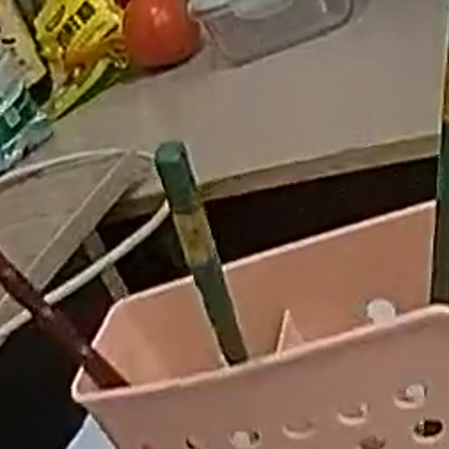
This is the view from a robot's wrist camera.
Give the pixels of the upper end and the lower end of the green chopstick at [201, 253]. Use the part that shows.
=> [166, 141] and [238, 364]
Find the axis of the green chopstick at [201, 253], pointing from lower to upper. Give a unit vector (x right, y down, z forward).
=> [-0.19, -0.64, -0.74]
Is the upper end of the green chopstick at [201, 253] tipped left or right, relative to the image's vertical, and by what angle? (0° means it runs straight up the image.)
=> 18 degrees left.
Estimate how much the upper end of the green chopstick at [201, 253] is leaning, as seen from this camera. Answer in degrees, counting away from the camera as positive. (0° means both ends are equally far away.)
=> -50
